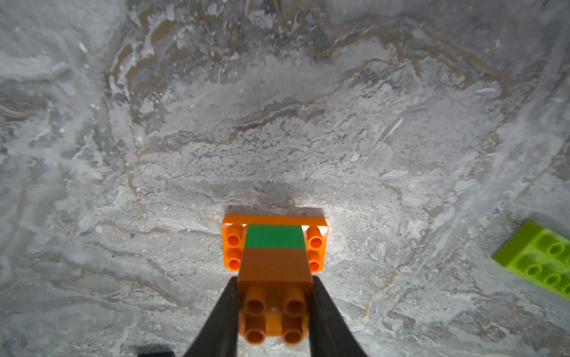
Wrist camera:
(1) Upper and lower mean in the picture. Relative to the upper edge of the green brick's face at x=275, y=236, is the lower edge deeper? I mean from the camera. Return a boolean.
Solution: False
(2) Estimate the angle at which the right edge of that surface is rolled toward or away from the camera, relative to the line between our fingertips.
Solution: Away by 2 degrees.
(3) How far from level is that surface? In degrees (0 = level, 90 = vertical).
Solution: 89 degrees.
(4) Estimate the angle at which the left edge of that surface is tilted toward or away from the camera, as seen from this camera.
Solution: Toward by 3 degrees.
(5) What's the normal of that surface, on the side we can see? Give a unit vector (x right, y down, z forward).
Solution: (0.05, -0.93, -0.36)
